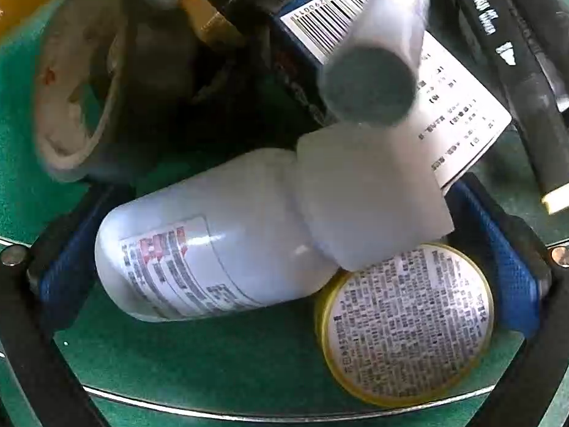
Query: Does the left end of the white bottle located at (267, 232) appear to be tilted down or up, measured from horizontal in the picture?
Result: down
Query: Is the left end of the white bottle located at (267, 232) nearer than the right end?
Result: no
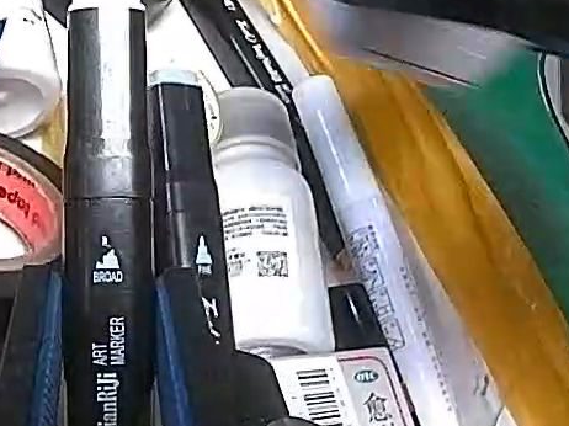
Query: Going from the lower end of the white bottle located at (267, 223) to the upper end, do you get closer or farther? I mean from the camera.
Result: farther
